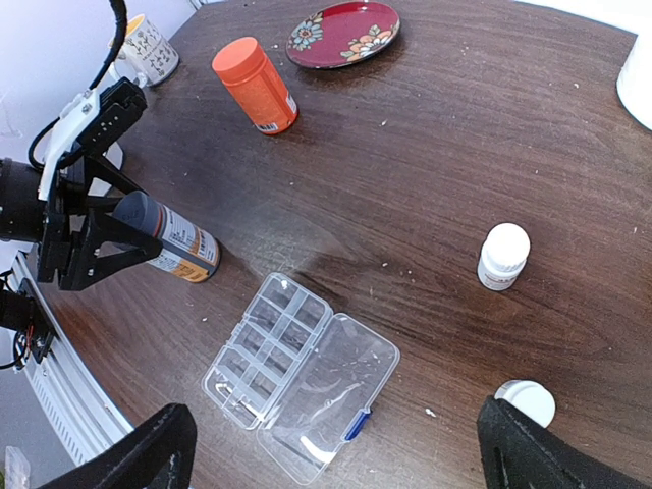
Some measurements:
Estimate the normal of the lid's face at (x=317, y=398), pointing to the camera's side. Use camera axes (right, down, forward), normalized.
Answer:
[-0.29, -0.34, -0.89]
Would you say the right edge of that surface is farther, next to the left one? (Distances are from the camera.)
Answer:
nope
